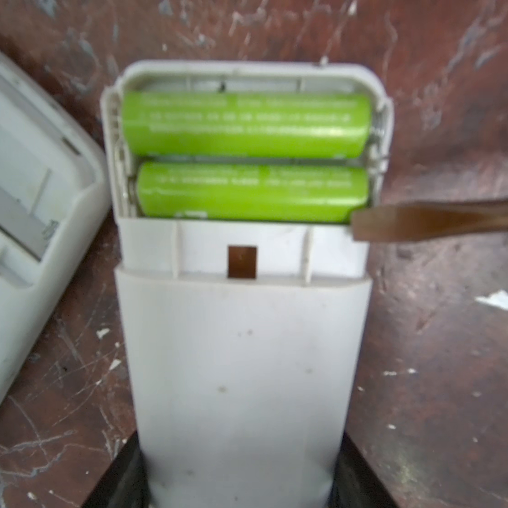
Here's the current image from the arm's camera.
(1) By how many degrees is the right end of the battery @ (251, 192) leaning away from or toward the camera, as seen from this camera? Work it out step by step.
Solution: Ends: right (368, 197); left (136, 188)
Axis, left to right (right, down, forward): [0.99, 0.06, -0.09]
Result: 7 degrees toward the camera
